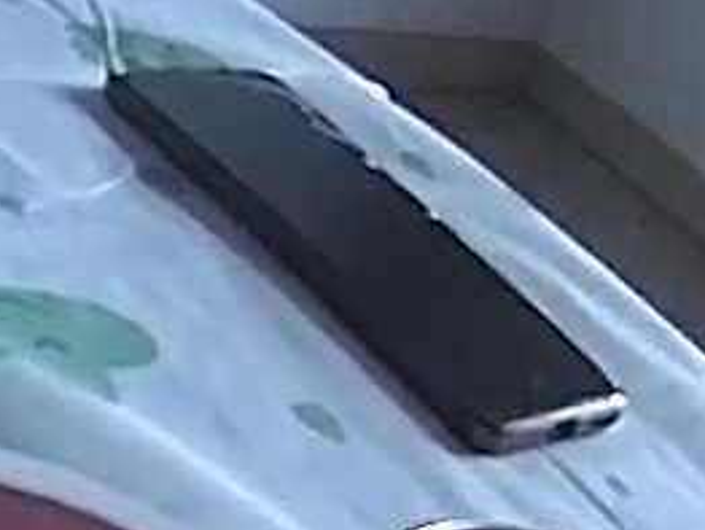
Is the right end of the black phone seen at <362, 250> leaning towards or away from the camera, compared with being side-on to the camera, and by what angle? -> 29° towards
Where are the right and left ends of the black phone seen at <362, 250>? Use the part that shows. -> <584, 462> and <126, 51>
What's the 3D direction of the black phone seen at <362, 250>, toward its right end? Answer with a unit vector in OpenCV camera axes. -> x=0.67, y=0.58, z=-0.46
